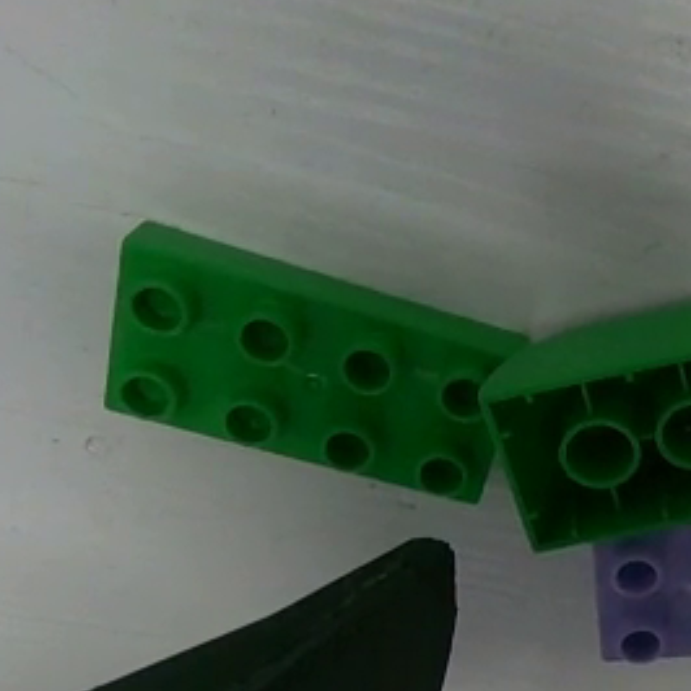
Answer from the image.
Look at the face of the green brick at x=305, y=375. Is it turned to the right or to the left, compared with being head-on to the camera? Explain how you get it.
Normal (right, down, forward): x=-0.25, y=0.39, z=-0.88
Result: left
